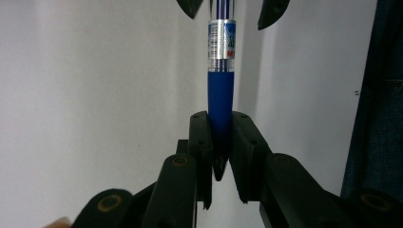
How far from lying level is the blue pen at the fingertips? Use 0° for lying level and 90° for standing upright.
13°

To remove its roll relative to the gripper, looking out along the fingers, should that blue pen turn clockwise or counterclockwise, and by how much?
turn it clockwise by 1°

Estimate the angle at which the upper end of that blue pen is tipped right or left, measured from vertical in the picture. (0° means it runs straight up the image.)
0°

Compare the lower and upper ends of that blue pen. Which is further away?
lower

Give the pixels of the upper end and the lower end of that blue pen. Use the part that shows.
(222, 0) and (220, 180)

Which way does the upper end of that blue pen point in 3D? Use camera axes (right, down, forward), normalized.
(-0.03, -0.94, -0.35)

